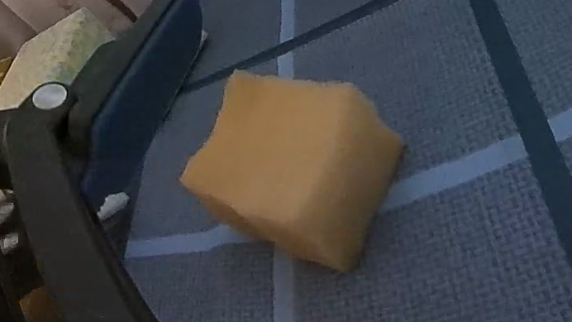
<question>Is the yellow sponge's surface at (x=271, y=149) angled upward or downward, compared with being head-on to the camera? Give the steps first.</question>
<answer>Normal (right, down, forward): [-0.59, -0.41, -0.69]
Result: Upward</answer>
